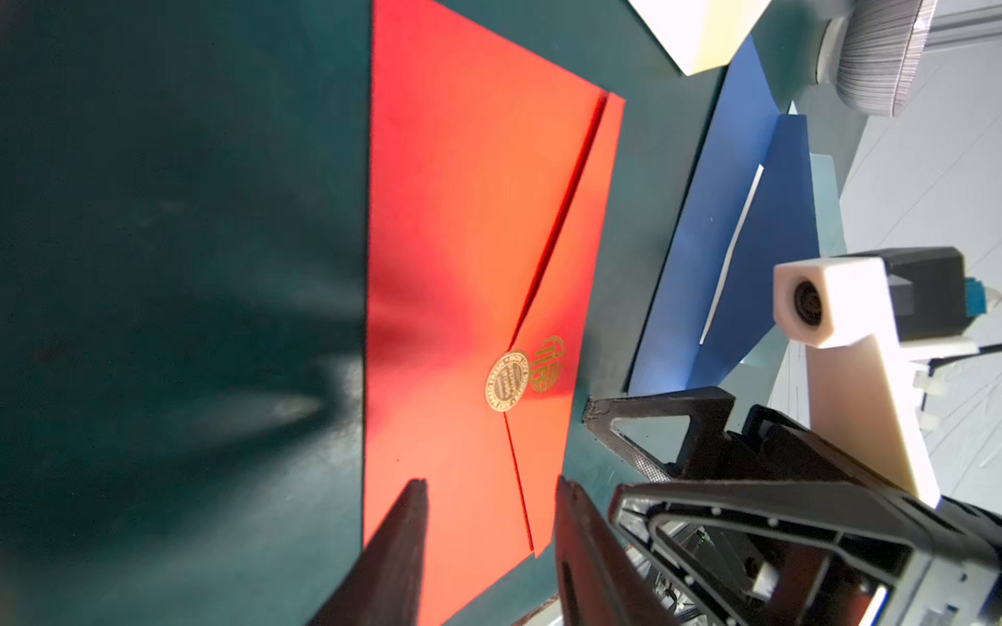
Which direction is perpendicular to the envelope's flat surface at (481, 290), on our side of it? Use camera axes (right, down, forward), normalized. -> (0.65, 0.28, -0.71)
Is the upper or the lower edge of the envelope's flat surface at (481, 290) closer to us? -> Upper
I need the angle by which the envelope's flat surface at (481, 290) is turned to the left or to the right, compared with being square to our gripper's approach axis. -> 40 deg right
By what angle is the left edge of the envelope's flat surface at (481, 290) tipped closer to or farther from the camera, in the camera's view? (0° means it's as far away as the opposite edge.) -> 39 deg closer
